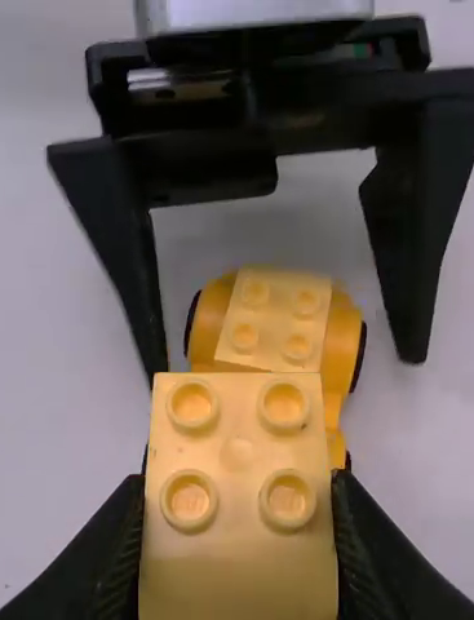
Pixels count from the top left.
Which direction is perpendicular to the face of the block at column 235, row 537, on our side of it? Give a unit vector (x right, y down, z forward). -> (0.02, -0.39, -0.92)
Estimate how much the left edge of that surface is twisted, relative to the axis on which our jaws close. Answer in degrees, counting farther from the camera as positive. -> -1
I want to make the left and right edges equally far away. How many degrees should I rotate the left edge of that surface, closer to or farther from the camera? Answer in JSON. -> {"turn": "farther", "degrees": 1}
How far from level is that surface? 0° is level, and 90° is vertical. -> 10°
